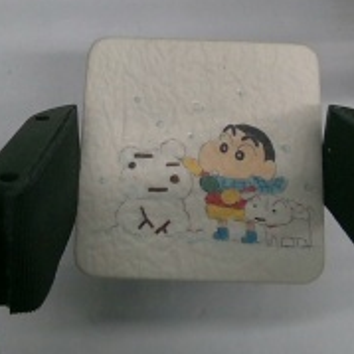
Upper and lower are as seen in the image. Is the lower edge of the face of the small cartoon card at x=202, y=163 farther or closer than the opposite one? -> Closer.
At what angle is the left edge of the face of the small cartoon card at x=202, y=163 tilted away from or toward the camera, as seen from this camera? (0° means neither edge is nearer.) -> Toward by 5 deg.
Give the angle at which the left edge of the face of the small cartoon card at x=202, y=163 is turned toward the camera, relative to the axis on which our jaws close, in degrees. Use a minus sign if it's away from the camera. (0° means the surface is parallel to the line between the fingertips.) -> 1
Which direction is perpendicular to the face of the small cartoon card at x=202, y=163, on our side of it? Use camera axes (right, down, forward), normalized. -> (0.02, -0.12, -0.99)
